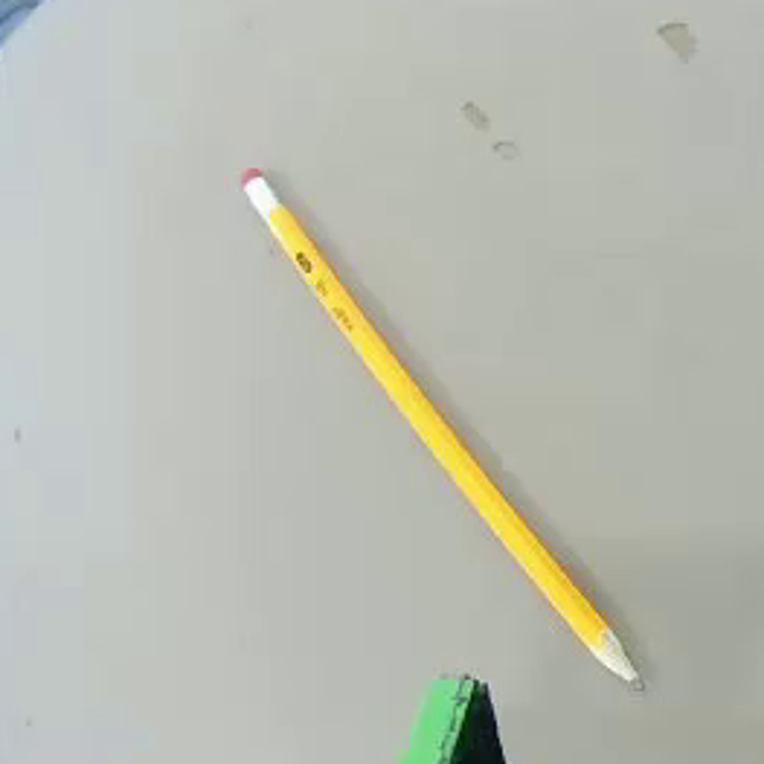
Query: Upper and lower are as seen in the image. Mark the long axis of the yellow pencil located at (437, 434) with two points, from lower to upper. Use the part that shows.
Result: (640, 686) and (246, 172)
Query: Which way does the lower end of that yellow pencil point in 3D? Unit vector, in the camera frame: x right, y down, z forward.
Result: x=0.55, y=0.73, z=-0.40
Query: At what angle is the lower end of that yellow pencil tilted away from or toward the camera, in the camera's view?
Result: Toward the camera by 21°
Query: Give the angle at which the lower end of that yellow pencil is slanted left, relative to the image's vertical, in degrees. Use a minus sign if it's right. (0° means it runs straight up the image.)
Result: -37
